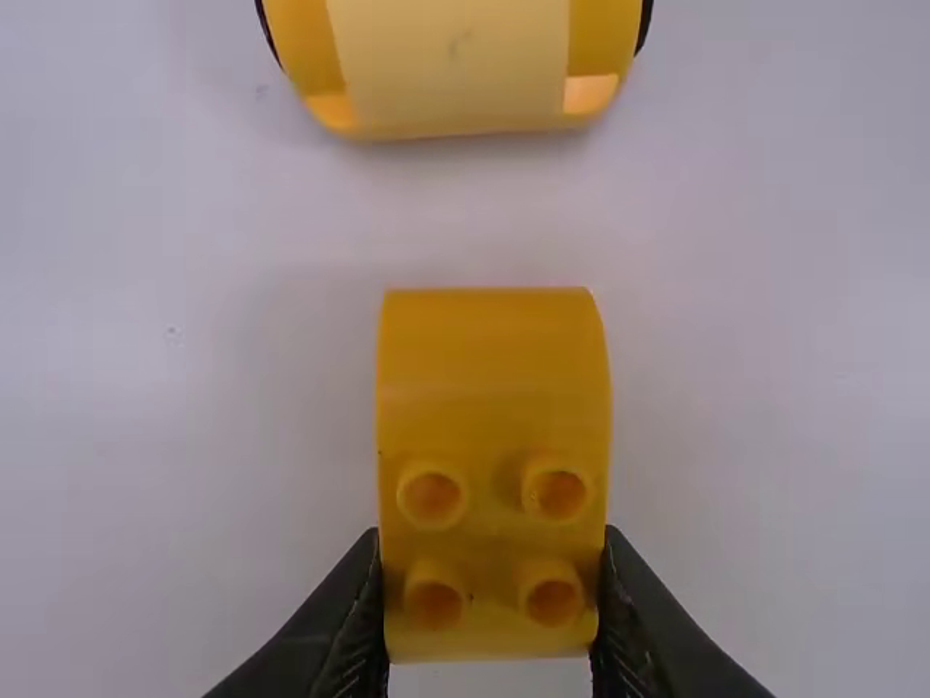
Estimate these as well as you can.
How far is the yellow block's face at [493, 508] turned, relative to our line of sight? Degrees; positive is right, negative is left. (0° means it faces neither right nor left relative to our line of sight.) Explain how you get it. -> Normal (right, down, forward): (0.01, 0.18, -0.98)
Result: 3
